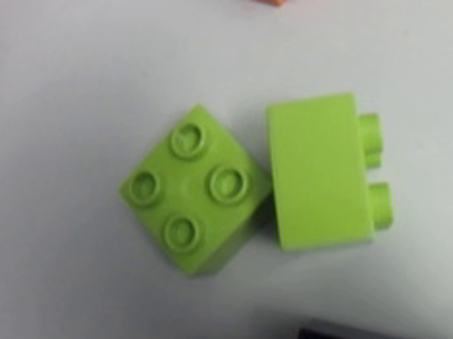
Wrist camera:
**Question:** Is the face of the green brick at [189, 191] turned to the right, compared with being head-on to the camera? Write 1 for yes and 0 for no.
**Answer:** 0

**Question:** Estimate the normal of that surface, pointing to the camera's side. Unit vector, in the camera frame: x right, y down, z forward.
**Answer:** [-0.34, -0.18, -0.92]

